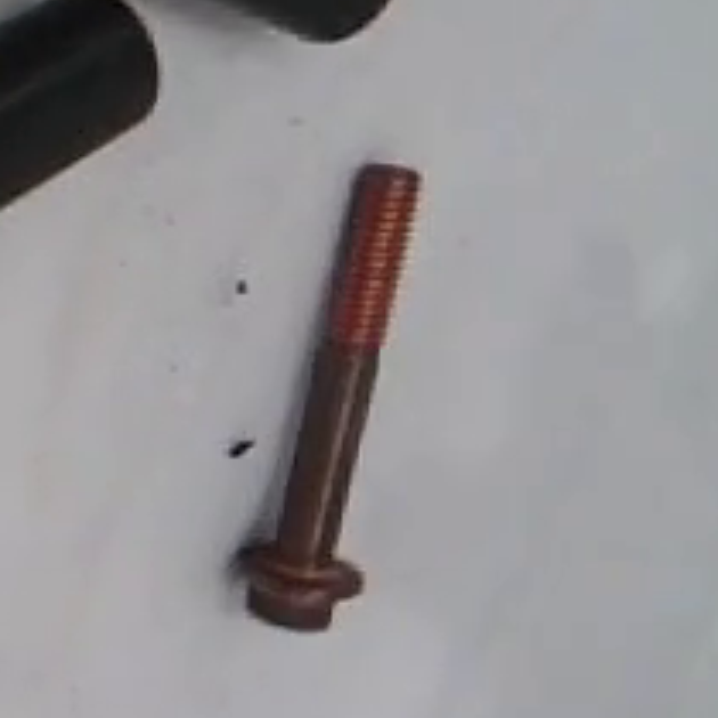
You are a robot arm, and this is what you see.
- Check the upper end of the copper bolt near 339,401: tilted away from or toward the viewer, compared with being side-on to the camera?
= toward
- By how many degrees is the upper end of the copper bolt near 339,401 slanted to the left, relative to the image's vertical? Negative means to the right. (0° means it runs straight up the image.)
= -14
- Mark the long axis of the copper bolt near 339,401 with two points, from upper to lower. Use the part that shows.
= 396,167 and 284,628
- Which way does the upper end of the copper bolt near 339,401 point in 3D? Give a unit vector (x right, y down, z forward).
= [0.21, -0.96, -0.20]
